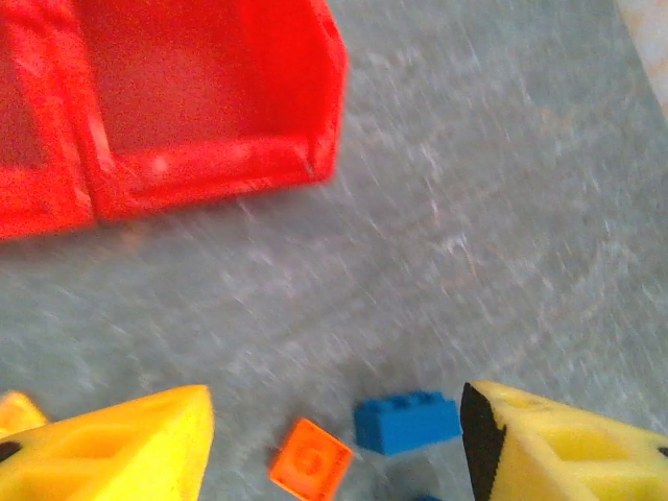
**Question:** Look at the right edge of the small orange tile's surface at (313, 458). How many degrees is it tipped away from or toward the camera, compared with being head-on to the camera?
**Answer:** Away from the camera by 19 degrees

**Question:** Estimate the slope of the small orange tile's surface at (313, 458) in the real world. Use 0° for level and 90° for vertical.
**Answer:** 2 degrees

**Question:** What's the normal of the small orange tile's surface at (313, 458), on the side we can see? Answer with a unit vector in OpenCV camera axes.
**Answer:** (0.36, -0.27, -0.89)

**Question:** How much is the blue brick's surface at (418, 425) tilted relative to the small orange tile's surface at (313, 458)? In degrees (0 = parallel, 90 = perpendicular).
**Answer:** 1 degree

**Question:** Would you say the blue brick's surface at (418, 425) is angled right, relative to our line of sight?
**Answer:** Yes

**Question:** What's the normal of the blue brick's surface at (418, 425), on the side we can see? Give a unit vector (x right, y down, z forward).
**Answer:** (0.38, -0.27, -0.89)

